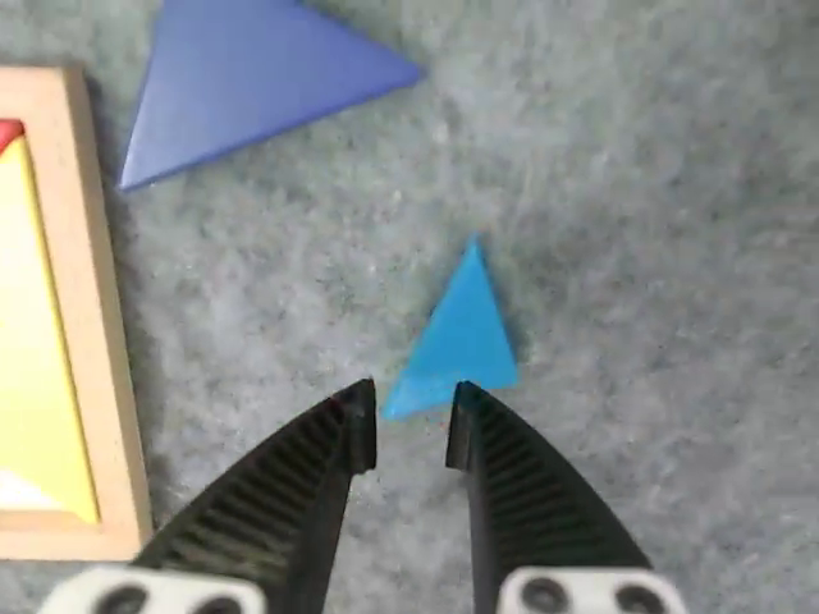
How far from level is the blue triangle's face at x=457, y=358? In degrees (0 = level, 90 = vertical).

3 degrees

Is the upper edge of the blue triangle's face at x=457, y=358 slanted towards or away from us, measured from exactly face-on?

towards us

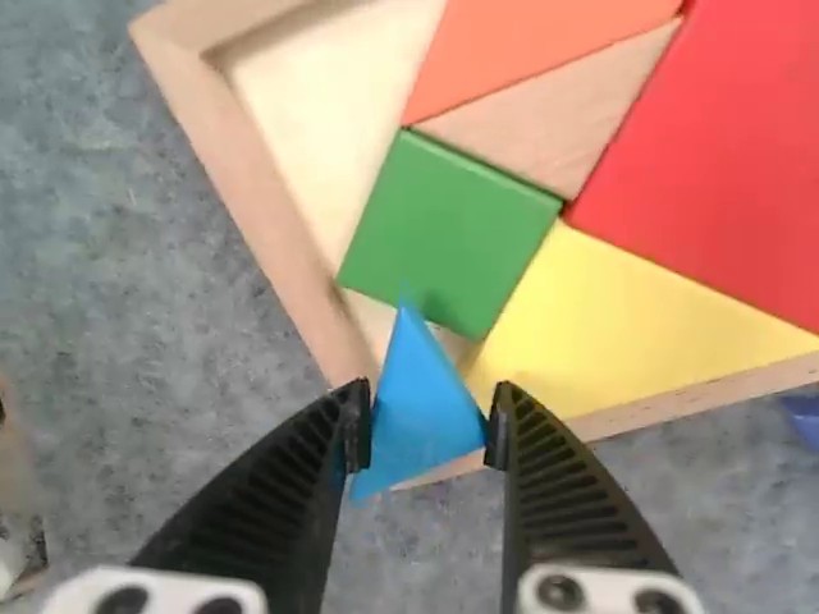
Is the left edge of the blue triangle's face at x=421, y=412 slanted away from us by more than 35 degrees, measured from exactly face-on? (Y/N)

N

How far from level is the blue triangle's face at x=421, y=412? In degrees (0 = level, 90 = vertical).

15 degrees

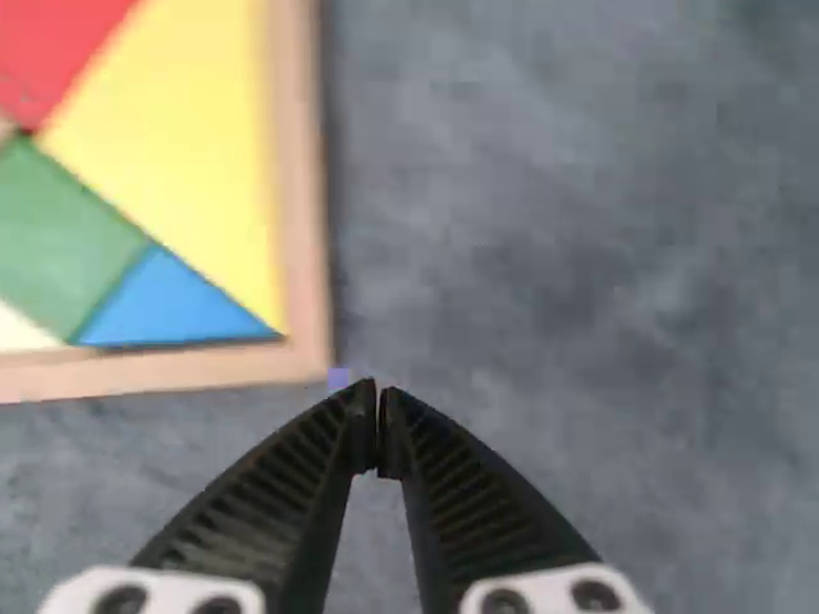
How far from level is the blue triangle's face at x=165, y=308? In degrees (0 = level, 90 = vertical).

3 degrees

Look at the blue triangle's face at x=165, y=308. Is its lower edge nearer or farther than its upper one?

farther

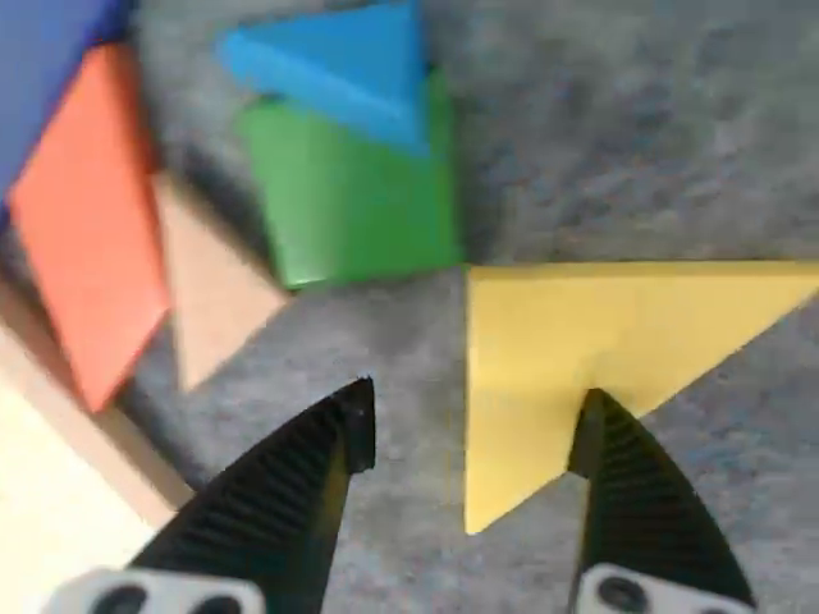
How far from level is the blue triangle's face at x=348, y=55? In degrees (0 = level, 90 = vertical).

30 degrees

